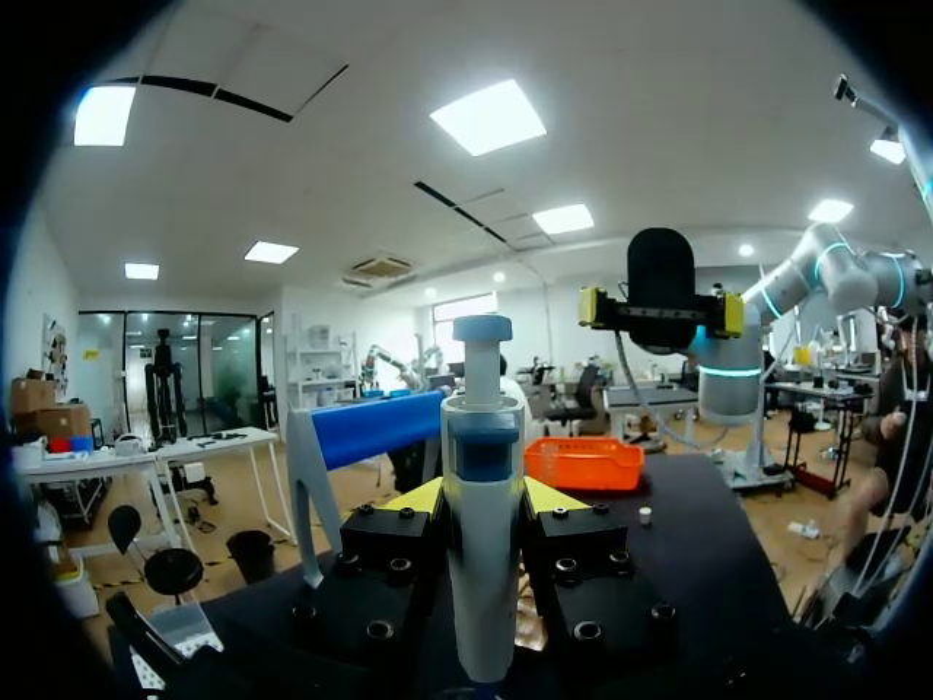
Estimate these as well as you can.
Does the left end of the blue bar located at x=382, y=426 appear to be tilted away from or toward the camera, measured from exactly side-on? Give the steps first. Ends: left x=318, y=441; right x=447, y=410
Axis, right to left (right, down, forward): x=-0.51, y=-0.02, z=-0.86
Result: Toward the camera.
